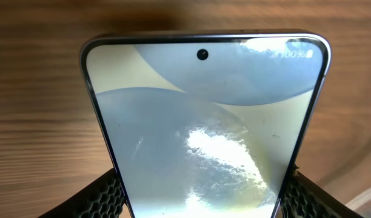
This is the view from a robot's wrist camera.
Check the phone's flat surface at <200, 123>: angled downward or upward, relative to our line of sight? Down
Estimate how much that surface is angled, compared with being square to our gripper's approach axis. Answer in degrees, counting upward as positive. -4
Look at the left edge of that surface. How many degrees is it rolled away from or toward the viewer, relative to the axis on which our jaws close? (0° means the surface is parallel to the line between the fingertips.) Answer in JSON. {"direction": "away", "degrees": 1}
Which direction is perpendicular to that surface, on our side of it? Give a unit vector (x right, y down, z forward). (-0.06, 0.49, -0.87)
